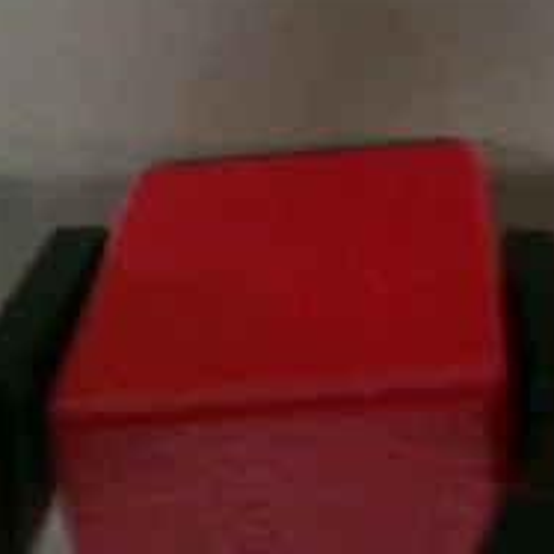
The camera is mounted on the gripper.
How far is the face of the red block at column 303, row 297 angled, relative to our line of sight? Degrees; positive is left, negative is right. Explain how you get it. Normal (right, down, forward): x=-0.08, y=-0.76, z=-0.64
Result: 6
